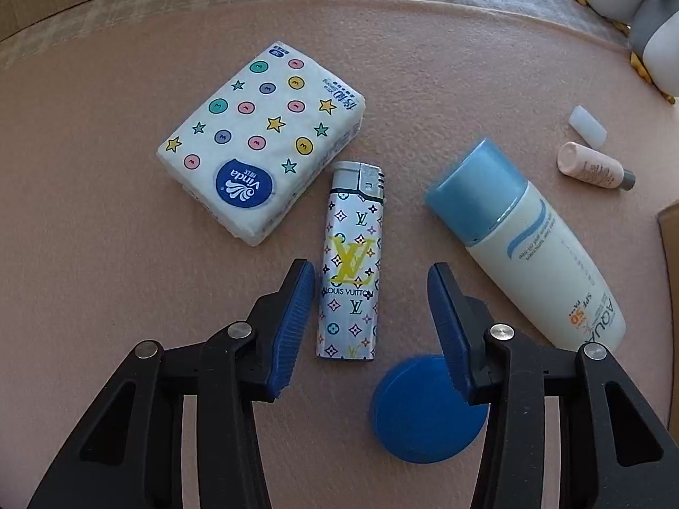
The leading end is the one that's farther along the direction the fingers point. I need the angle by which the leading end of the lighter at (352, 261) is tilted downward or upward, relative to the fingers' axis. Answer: 52° up.
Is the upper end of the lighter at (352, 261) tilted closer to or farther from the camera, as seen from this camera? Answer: Farther.
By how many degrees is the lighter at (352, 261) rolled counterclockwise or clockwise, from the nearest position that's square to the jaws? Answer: 4° CW.
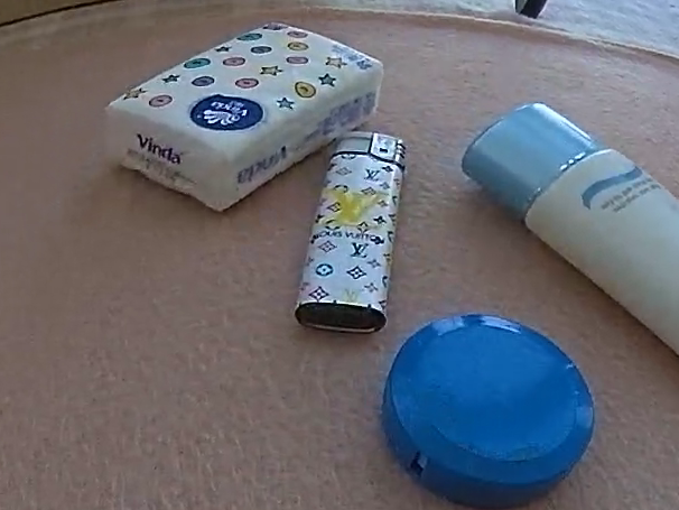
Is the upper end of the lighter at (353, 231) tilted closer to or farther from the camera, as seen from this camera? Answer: Farther.
